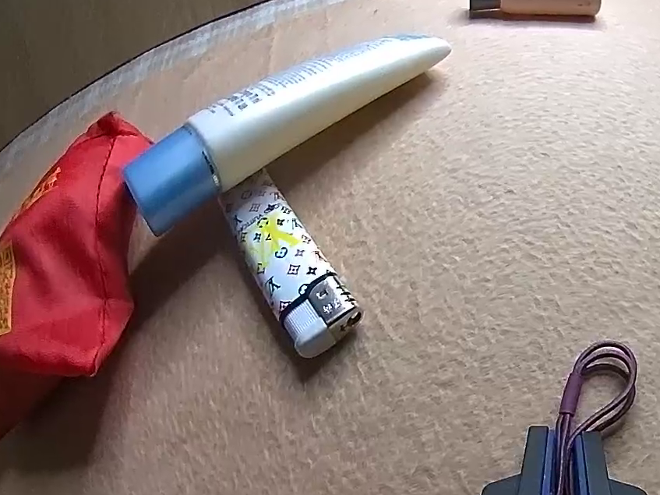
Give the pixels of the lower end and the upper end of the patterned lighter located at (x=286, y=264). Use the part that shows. (x=337, y=343) and (x=240, y=183)
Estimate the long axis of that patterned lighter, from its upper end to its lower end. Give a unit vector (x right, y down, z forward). [0.47, 0.62, -0.63]
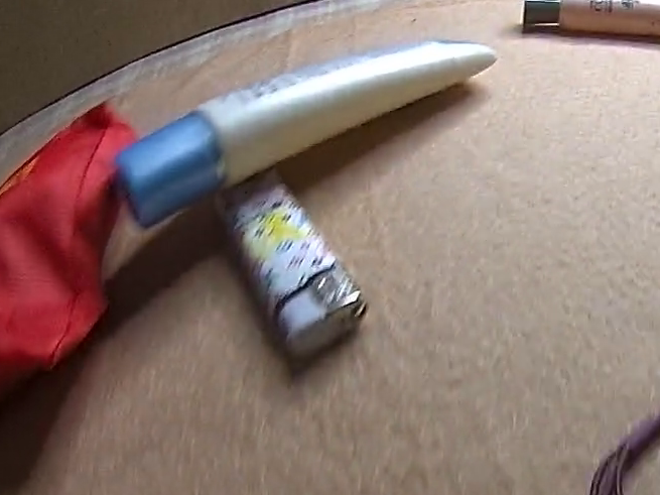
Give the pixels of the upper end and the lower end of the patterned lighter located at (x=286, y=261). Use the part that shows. (x=244, y=176) and (x=331, y=344)
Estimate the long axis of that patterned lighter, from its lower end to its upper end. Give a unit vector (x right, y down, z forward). [-0.37, -0.56, 0.74]
